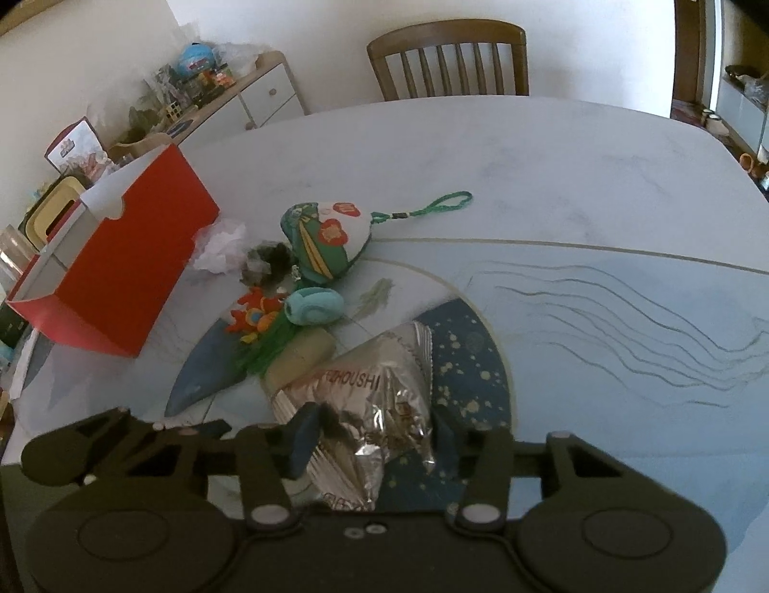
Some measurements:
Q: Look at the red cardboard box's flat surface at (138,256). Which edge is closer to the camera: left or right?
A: Left
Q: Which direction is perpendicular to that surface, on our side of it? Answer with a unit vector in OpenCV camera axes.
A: [0.94, -0.01, -0.33]
